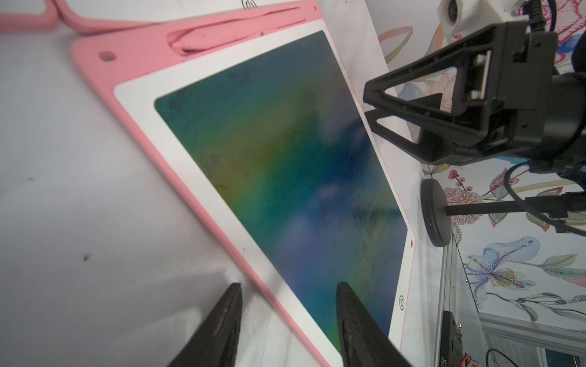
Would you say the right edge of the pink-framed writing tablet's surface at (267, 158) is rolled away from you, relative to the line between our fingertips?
yes
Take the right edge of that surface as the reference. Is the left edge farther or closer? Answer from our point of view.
closer
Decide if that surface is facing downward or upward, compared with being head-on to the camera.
upward
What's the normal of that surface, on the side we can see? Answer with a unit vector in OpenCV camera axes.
x=0.70, y=-0.16, z=-0.69
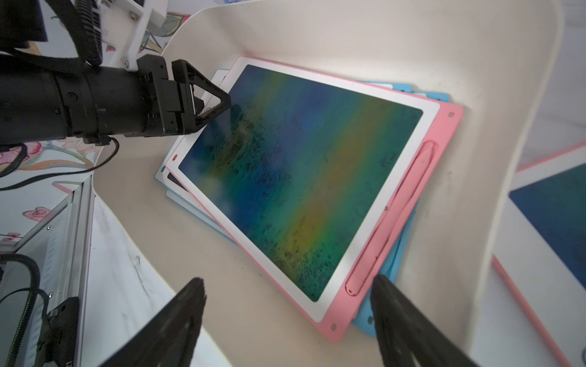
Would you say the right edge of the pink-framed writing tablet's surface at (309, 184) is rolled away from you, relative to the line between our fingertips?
no
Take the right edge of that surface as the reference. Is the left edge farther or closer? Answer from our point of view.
farther
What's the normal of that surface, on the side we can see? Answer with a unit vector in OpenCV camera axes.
x=-0.42, y=-0.28, z=-0.86
